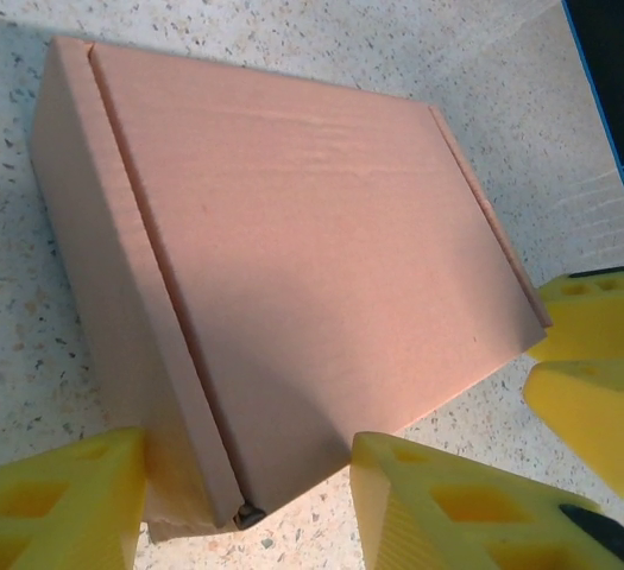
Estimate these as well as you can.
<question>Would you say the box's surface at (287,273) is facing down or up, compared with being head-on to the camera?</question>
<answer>Up</answer>
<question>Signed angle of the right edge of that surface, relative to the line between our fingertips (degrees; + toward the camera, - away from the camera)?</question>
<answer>-33</answer>
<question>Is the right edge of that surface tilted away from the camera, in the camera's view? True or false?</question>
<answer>True</answer>
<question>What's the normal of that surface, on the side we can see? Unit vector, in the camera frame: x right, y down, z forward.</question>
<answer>x=0.64, y=-0.37, z=-0.68</answer>
